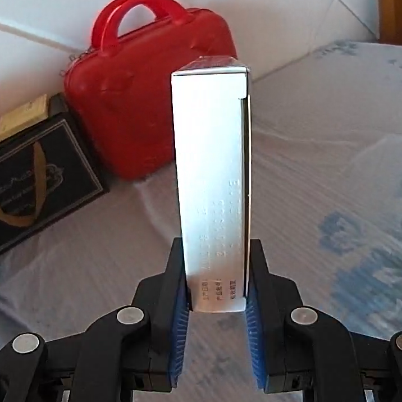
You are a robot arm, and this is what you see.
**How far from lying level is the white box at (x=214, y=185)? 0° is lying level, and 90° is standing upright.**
61 deg

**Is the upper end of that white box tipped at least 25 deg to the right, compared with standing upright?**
no

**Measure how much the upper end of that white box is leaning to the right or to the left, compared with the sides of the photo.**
to the left by 2 deg

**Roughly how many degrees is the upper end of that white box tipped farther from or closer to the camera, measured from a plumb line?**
farther from the camera by 25 deg

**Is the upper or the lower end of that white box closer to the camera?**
the upper end

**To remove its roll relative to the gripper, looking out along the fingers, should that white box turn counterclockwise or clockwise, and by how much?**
turn it clockwise by 2 deg

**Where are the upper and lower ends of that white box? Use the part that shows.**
(x=210, y=57) and (x=218, y=312)

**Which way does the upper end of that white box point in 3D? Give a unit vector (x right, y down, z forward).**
[-0.04, -0.95, -0.32]

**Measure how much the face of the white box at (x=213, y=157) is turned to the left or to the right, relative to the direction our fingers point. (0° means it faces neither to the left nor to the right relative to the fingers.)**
to the left by 2 deg

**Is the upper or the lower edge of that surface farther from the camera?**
the lower edge

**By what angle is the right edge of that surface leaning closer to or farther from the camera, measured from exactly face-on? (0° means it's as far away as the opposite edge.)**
closer to the camera by 2 deg

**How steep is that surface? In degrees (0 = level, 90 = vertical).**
62 deg

